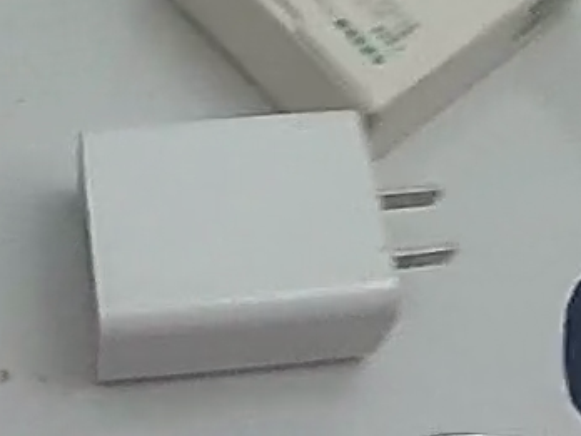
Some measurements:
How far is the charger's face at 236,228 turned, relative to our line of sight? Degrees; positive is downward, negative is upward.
-27
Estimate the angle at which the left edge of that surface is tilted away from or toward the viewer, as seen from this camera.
7° toward
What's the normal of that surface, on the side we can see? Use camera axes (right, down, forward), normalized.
x=0.15, y=-0.46, z=-0.88
